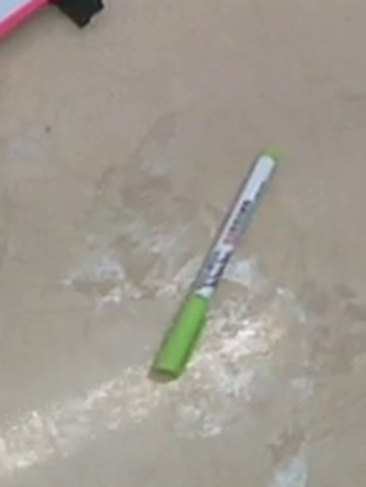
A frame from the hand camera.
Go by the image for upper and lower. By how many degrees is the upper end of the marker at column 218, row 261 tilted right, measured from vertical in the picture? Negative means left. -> 26
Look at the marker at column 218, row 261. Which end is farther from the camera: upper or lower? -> The upper end.
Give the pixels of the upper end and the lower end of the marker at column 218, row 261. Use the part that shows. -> column 270, row 153 and column 162, row 376
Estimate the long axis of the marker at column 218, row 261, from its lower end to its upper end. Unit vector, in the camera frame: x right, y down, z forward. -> (0.41, -0.77, 0.48)
